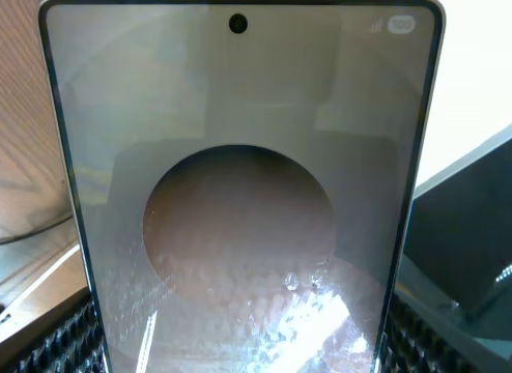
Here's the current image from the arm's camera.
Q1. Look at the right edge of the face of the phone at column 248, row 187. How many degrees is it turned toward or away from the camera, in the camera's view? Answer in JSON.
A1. {"direction": "toward", "degrees": 1}

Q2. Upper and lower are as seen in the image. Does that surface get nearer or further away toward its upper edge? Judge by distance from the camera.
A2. Nearer.

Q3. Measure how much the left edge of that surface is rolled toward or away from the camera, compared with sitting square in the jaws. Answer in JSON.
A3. {"direction": "away", "degrees": 1}

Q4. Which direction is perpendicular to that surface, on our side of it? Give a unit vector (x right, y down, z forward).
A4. x=0.00, y=0.34, z=-0.94

